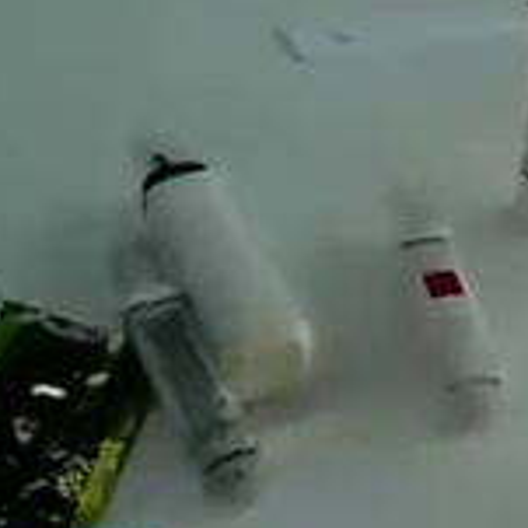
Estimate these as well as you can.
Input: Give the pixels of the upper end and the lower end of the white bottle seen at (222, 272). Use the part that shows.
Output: (159, 153) and (292, 388)
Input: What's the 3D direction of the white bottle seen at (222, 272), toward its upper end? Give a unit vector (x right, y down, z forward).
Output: x=-0.41, y=-0.63, z=0.65
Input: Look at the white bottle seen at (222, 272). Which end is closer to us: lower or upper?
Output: the lower end
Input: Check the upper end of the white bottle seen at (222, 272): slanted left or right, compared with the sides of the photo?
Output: left
